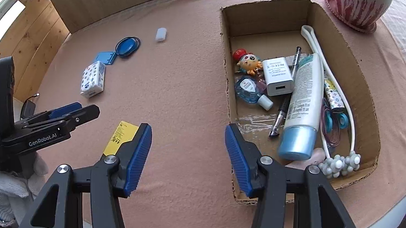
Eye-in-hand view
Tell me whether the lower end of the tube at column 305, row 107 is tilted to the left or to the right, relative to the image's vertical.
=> To the left.
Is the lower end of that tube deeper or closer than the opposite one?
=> Closer.
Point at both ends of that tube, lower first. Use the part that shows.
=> column 290, row 160 and column 311, row 52
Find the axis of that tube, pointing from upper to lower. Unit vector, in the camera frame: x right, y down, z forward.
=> (-0.46, 0.84, -0.29)
